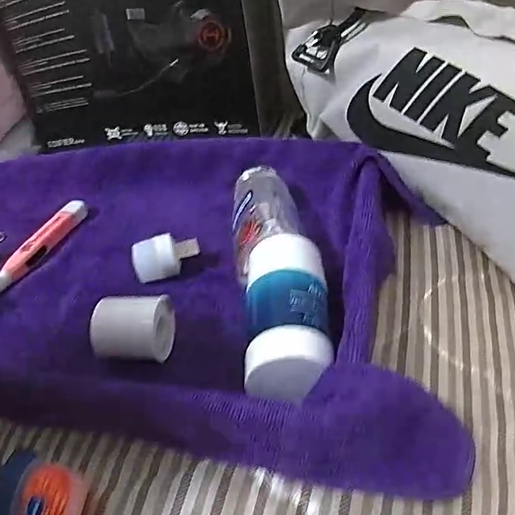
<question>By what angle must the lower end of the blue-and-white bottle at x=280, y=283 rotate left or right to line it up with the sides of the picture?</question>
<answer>turn it 10° left</answer>
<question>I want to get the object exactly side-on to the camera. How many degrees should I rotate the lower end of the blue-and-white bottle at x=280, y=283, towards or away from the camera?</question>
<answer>turn it 52° away from the camera</answer>
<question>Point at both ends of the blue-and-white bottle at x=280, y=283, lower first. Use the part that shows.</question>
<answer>x=298, y=402 and x=258, y=166</answer>
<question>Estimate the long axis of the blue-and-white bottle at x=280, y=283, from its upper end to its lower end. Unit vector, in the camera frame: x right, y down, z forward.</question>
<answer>x=0.08, y=0.62, z=-0.78</answer>
